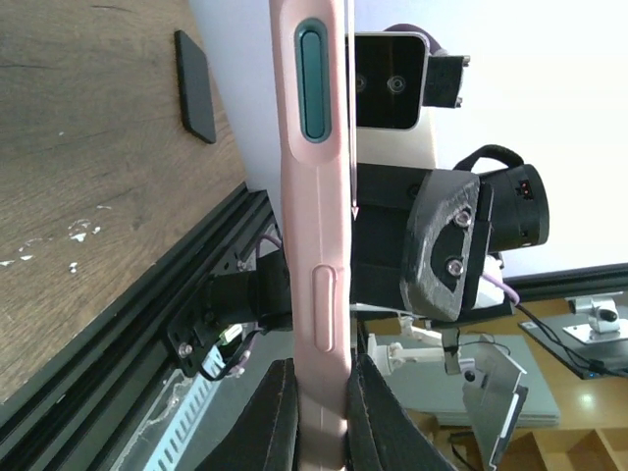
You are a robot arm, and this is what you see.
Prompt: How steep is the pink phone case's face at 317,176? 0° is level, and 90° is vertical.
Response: 81°.

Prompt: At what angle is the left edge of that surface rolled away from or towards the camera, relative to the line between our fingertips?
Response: Away from the camera by 2°.

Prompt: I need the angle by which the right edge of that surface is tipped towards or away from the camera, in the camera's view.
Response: Towards the camera by 3°.

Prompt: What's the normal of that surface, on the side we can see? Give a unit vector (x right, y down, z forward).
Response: x=-0.05, y=0.21, z=-0.98

